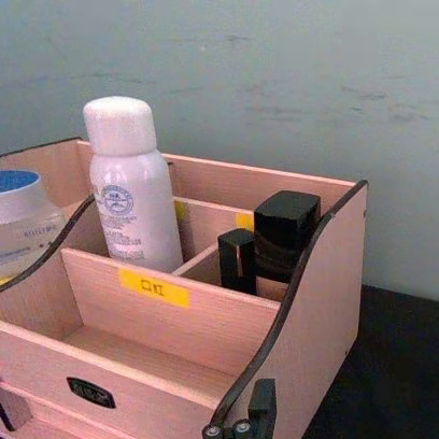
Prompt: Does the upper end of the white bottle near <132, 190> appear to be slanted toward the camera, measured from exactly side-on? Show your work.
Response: Ends: upper <111, 97>; lower <152, 275>
Axis, lower to upper (right, down, forward): x=-0.12, y=-0.94, z=-0.32
Result: Yes.

